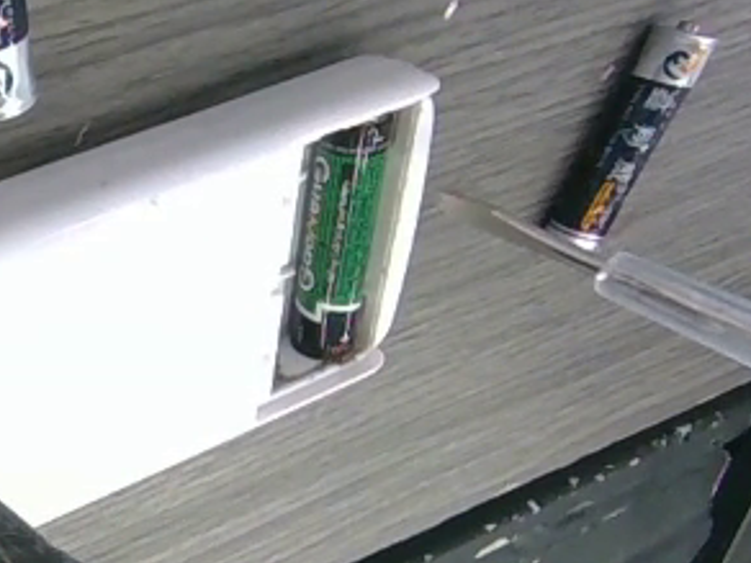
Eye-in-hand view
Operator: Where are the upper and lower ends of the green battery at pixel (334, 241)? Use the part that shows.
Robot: (350, 120) and (319, 359)
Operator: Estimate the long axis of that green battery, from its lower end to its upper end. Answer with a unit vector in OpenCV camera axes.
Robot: (0.11, -0.84, -0.54)
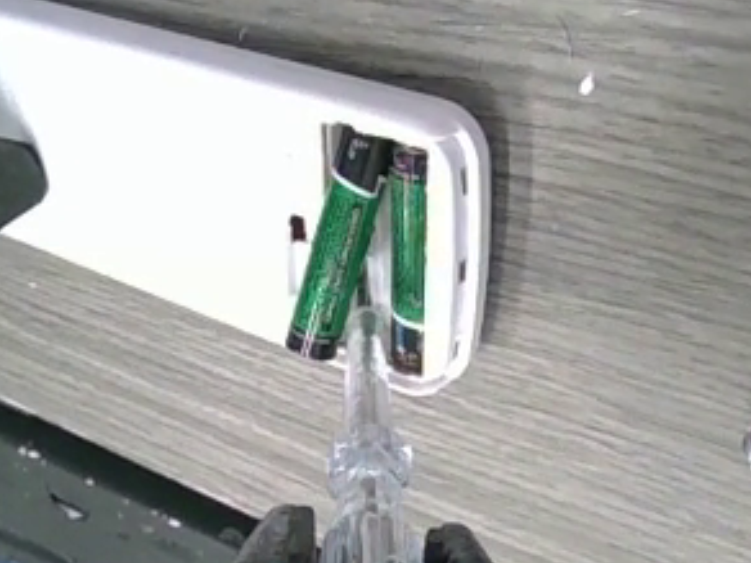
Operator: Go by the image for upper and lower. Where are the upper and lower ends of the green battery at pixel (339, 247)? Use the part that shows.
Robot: (369, 133) and (310, 357)
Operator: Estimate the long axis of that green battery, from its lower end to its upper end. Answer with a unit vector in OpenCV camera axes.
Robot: (0.26, -0.95, -0.17)
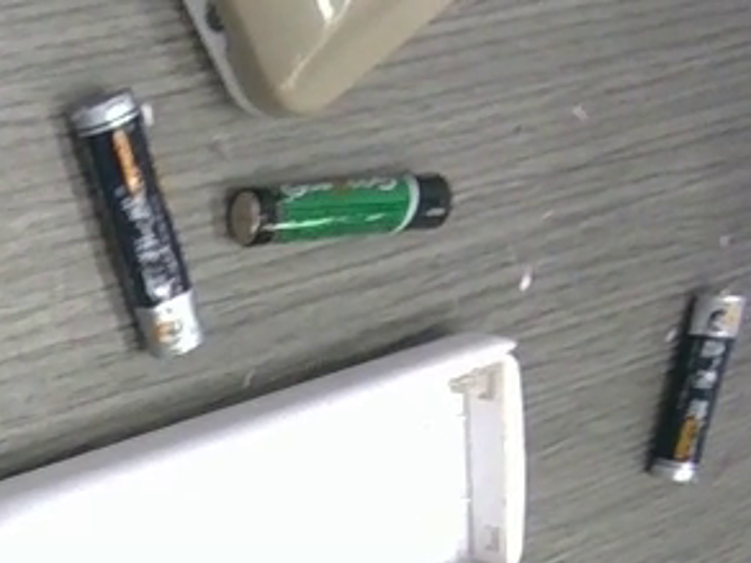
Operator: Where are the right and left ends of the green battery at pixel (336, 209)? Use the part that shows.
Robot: (451, 200) and (227, 218)
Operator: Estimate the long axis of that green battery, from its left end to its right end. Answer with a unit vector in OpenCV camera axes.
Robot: (0.77, -0.05, 0.64)
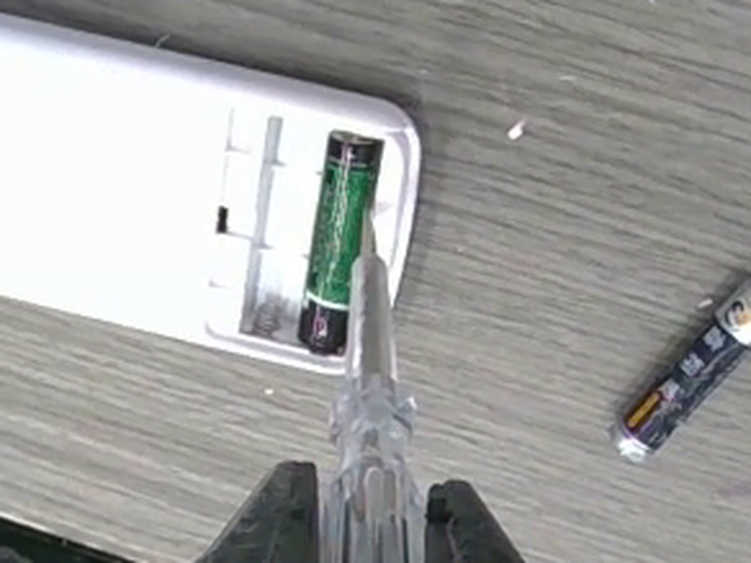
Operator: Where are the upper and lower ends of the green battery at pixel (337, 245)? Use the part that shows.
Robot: (359, 135) and (316, 353)
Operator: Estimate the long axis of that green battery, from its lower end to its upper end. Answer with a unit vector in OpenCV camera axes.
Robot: (0.19, -0.90, -0.39)
